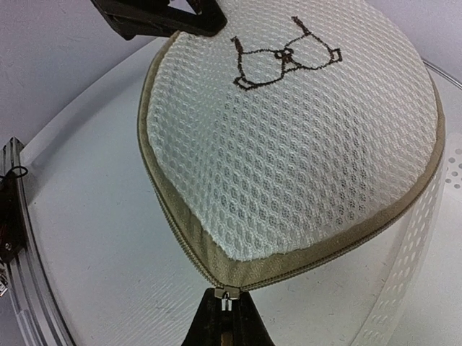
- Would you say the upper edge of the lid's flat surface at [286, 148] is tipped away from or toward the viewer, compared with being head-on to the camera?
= away
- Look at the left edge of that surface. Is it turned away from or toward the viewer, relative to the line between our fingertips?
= away
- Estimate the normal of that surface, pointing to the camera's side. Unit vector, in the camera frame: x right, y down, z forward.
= [-0.17, -0.32, -0.93]
